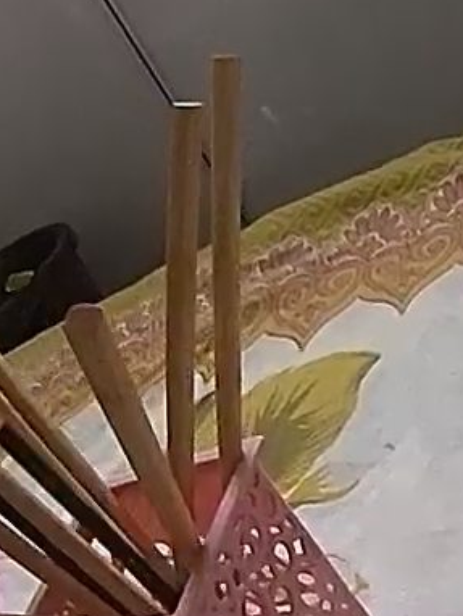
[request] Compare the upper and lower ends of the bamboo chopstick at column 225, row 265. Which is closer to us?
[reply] upper
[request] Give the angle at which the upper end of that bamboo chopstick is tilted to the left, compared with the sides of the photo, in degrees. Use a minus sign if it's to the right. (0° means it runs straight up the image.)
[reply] 1
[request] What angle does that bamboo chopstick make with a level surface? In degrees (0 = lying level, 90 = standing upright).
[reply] 59°
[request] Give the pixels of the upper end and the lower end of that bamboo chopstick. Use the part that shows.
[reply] column 227, row 53 and column 231, row 479
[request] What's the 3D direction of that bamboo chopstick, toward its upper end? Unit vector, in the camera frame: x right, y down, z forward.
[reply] [-0.03, -0.96, -0.27]
